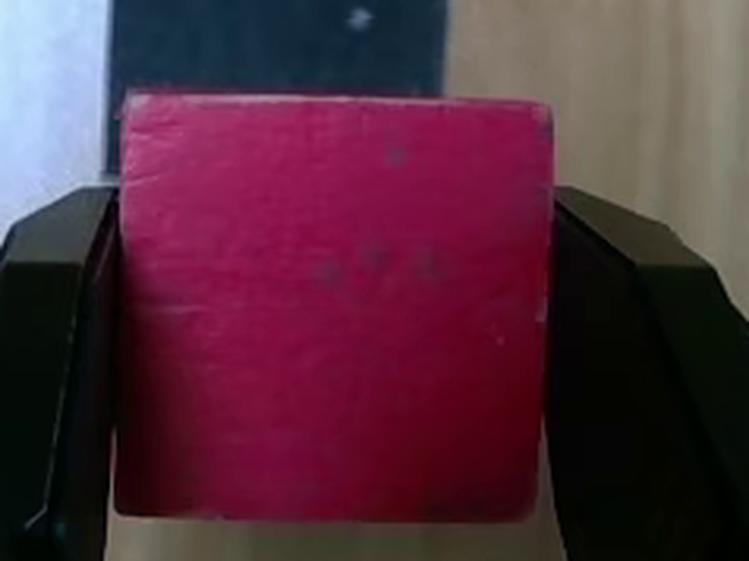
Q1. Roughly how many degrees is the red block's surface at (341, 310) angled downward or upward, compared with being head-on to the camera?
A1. 7 degrees downward

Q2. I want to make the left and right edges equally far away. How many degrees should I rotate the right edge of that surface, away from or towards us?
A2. turn it 6 degrees towards us

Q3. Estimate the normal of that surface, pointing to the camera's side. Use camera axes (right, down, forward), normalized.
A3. (0.12, 0.10, -0.99)

